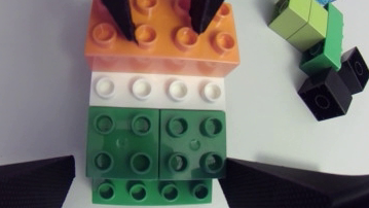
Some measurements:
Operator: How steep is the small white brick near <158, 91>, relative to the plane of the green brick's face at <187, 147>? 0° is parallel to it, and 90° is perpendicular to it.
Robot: 4 deg
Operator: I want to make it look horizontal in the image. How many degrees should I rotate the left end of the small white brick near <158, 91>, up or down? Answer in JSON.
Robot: {"turn": "down", "degrees": 3}
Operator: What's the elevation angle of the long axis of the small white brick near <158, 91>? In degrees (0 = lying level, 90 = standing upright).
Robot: 1 deg
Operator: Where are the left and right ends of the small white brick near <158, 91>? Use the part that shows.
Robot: <90, 88> and <226, 95>
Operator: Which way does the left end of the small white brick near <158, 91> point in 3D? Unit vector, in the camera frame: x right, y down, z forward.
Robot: x=-0.98, y=-0.04, z=-0.21
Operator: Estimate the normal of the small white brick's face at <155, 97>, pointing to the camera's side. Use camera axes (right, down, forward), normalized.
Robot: x=0.22, y=-0.14, z=-0.97
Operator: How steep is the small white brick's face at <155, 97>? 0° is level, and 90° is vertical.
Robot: 4 deg
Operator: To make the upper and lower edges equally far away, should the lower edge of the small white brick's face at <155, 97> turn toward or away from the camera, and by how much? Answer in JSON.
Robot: {"turn": "away", "degrees": 10}
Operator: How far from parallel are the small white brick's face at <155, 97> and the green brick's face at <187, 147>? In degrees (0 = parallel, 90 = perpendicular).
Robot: 4 deg
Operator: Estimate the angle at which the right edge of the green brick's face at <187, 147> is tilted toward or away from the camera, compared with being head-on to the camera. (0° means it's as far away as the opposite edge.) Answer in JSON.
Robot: {"direction": "away", "degrees": 17}
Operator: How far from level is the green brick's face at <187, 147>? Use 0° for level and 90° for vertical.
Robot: 6 deg
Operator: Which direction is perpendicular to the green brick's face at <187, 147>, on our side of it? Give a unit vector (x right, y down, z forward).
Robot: x=0.27, y=-0.11, z=-0.96
